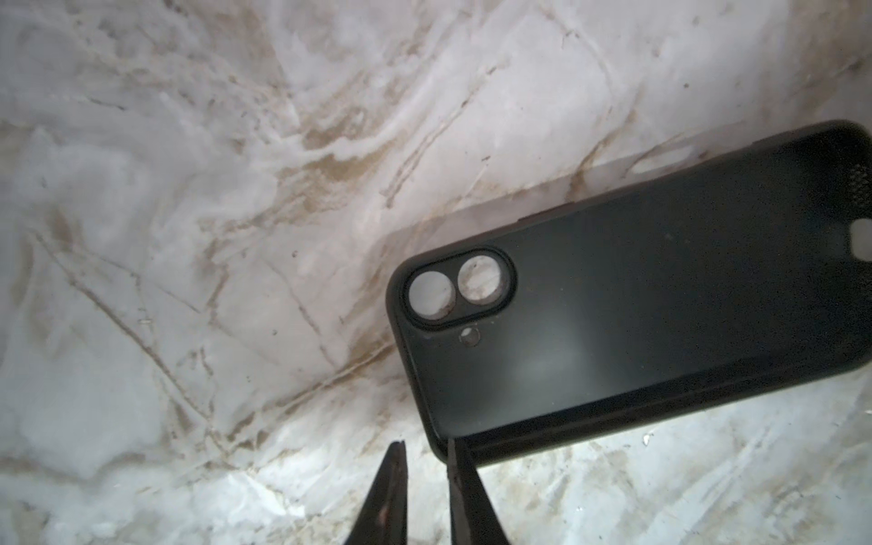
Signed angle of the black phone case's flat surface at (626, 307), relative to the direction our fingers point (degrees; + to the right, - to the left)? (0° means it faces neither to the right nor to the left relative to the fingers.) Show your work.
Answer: Normal (right, down, forward): x=-0.04, y=0.09, z=-0.99
Fingers: x=-0.03, y=-0.41, z=0.91
Result: -5
